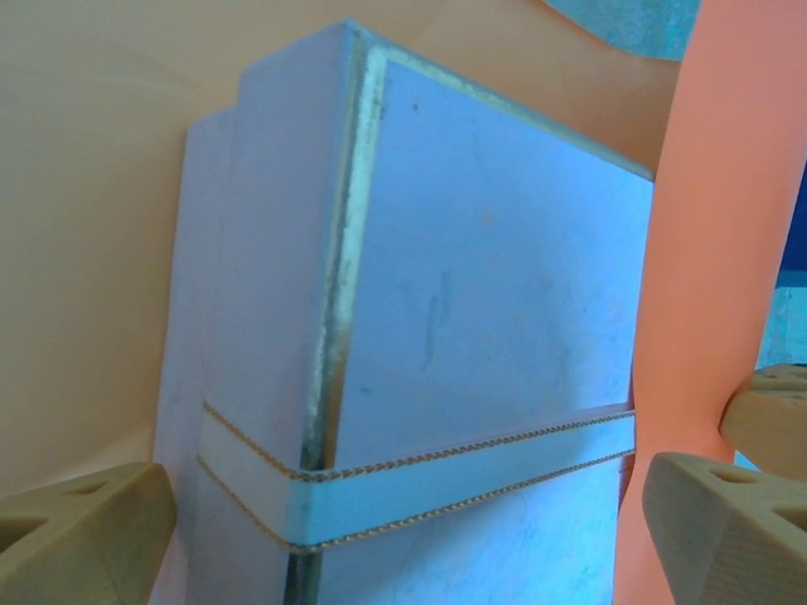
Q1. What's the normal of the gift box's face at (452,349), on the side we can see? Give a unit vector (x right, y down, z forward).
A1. x=0.63, y=0.13, z=-0.77

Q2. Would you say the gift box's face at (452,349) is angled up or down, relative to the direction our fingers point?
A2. up

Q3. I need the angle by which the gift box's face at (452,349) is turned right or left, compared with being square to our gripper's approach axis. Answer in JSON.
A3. {"direction": "right", "degrees": 40}

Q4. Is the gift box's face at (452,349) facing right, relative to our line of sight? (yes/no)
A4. yes

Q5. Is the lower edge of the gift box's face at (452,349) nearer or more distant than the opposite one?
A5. more distant

